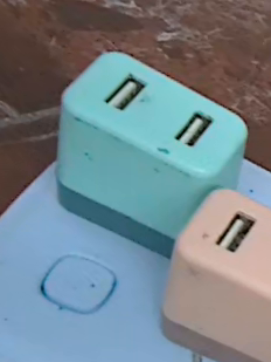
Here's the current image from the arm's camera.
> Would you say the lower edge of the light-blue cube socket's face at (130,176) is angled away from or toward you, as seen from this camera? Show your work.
Normal (right, down, forward): (-0.51, 0.63, -0.58)
Result: Away from me
